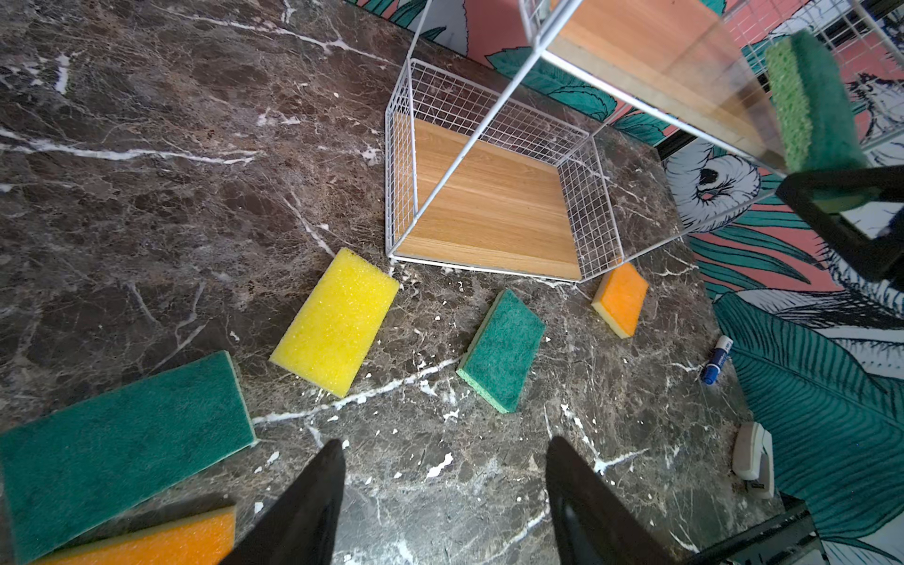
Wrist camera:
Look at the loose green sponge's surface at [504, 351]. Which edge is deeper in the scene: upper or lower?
the upper edge
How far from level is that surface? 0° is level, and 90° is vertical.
1°
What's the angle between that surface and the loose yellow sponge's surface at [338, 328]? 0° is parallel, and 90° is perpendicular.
3°
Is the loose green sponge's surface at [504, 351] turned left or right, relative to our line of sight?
right
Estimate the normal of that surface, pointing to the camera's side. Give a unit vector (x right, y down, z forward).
[0.46, -0.34, -0.82]
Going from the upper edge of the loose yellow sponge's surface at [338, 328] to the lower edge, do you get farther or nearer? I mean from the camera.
nearer
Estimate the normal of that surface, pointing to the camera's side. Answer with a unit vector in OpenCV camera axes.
[0.50, -0.32, -0.81]
